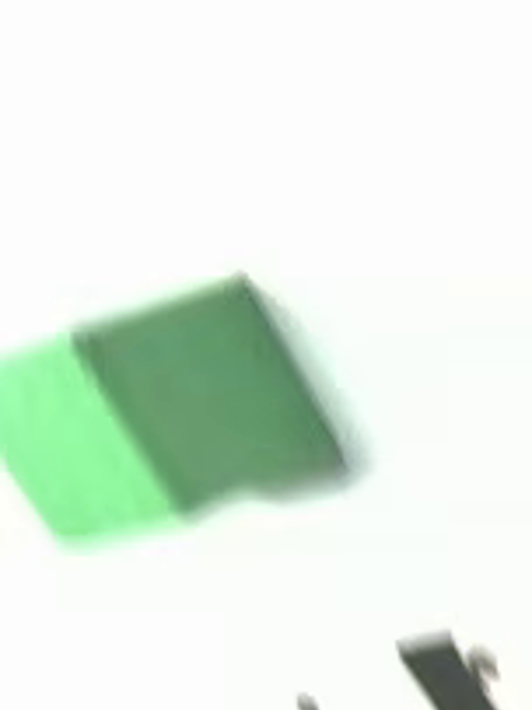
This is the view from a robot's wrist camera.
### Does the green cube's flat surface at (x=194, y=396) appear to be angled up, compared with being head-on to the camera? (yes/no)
Yes

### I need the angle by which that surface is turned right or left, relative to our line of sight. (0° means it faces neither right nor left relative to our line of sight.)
Right by 36°

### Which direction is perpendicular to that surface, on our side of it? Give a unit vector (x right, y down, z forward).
[0.62, -0.18, -0.77]

